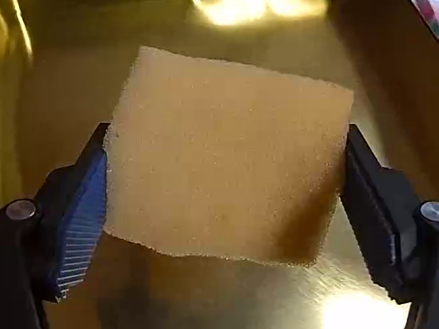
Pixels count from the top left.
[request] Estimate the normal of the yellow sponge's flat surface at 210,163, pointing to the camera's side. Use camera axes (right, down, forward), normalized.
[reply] (0.01, -0.28, -0.96)
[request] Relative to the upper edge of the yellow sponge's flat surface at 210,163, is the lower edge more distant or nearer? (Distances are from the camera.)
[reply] Nearer
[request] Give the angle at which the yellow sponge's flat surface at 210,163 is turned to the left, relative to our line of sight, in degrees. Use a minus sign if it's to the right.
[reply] 1
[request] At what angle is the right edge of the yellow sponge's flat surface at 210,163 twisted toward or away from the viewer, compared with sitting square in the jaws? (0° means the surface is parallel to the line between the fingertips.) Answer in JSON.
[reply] {"direction": "none", "degrees": 0}
